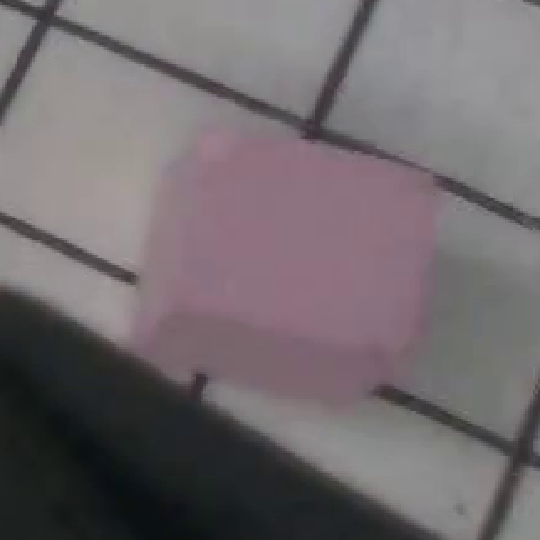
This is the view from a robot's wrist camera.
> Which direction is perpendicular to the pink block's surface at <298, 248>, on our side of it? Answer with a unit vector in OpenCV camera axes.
[0.21, -0.25, -0.95]
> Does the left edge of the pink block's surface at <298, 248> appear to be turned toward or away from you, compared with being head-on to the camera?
Toward me.
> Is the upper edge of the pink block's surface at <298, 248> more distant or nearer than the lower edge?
More distant.
